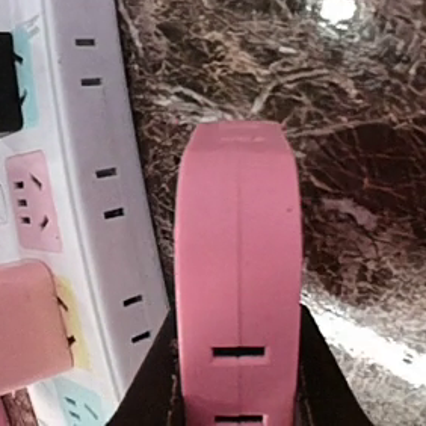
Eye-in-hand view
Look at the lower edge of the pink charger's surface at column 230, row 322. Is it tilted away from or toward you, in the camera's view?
Away
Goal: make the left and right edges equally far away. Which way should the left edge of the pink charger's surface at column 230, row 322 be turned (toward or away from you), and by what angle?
Turn it 3 deg toward me
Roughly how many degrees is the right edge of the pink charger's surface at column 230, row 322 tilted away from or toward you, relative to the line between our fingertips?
2 deg toward
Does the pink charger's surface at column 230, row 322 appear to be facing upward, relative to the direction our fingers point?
Yes
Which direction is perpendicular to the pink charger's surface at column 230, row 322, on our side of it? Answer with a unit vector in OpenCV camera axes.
(-0.09, 0.30, -0.95)
